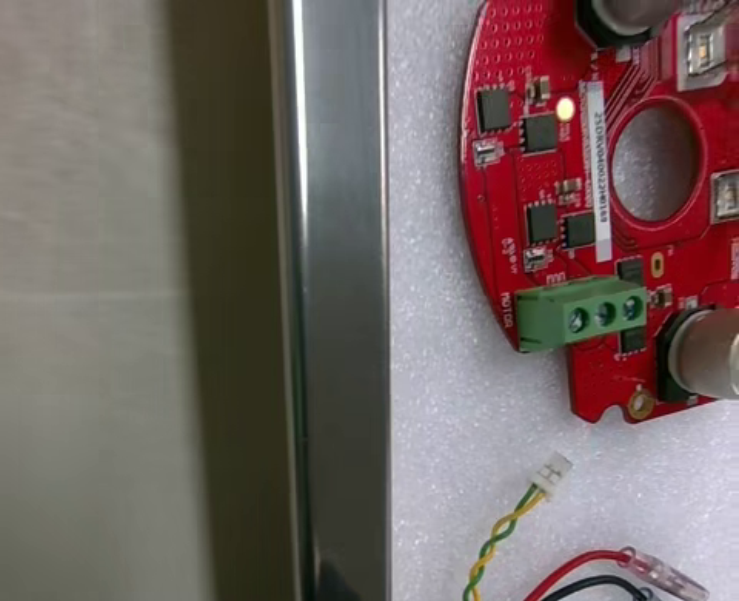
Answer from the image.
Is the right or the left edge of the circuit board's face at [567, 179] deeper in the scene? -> the right edge
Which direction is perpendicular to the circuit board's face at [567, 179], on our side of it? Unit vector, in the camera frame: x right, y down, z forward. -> [0.40, -0.06, -0.91]
